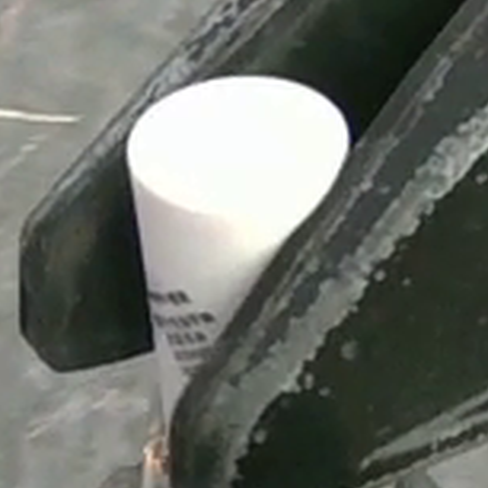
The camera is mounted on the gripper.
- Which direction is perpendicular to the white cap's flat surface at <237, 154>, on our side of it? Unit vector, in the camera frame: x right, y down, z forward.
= (-0.01, -0.60, -0.80)
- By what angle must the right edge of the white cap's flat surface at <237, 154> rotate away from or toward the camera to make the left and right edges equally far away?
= Turn it 1° away from the camera
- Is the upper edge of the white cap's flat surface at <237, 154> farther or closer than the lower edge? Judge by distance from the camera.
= Farther
